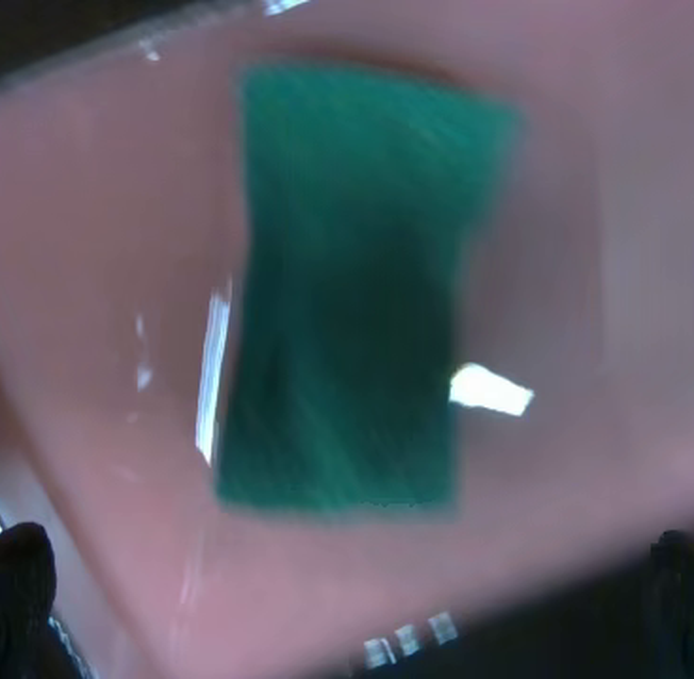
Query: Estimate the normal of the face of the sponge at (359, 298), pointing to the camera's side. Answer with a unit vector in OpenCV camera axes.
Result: x=0.11, y=0.26, z=-0.96
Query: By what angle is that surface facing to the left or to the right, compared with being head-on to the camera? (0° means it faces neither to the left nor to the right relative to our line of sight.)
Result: right by 8 deg
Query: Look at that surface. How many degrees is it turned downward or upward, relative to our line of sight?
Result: down by 12 deg
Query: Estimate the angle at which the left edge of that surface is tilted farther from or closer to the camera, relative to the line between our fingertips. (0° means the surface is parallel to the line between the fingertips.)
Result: closer by 7 deg
